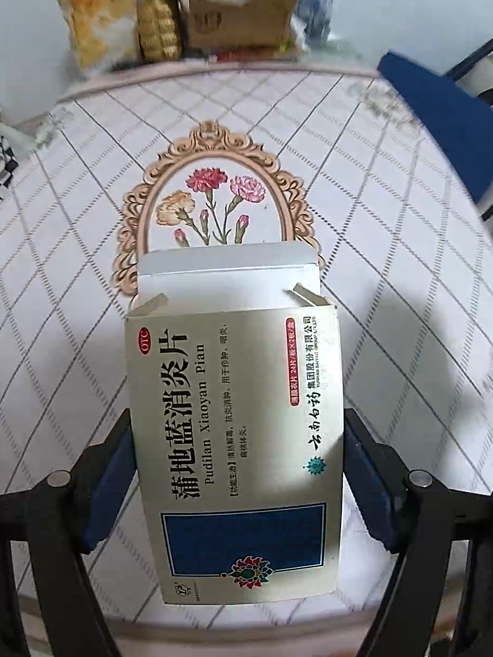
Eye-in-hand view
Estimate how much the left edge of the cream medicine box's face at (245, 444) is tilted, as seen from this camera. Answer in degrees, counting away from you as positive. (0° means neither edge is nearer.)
0
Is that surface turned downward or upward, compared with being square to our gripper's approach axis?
Upward
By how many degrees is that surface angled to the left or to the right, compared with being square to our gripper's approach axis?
2 degrees to the left
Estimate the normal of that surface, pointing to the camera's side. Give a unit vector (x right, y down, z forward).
x=0.01, y=-0.08, z=-1.00
